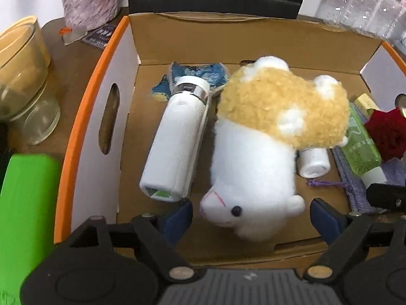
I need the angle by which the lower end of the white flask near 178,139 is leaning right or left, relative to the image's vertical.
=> Left by 16°
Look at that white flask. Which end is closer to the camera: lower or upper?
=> The lower end
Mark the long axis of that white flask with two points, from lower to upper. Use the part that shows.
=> 162,201 and 198,77
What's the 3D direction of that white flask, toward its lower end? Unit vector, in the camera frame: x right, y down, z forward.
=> x=-0.18, y=0.86, z=-0.48
